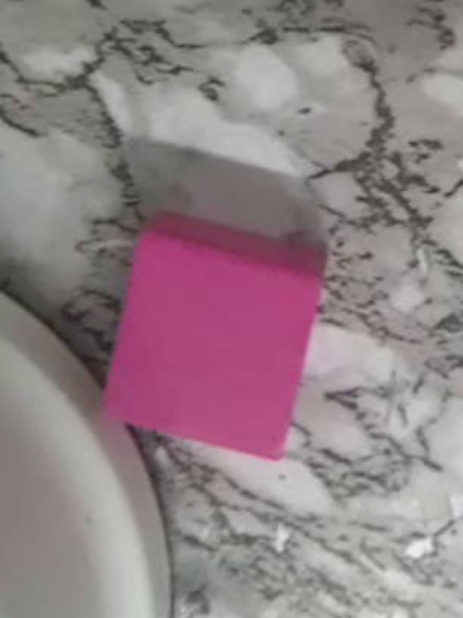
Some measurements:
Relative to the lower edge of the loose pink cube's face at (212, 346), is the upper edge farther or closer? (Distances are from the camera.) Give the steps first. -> Normal (right, down, forward): [-0.15, 0.30, -0.94]
Result: closer
